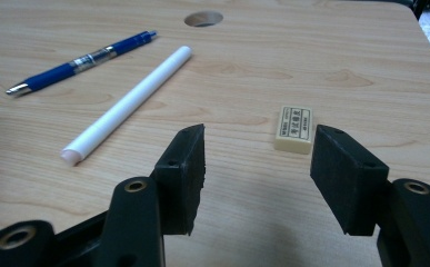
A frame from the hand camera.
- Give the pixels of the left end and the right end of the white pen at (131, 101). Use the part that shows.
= (65, 162) and (189, 47)
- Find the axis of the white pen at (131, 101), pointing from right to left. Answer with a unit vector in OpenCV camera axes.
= [-0.46, 0.69, -0.56]
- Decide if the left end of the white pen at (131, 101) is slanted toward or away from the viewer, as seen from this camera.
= toward the viewer
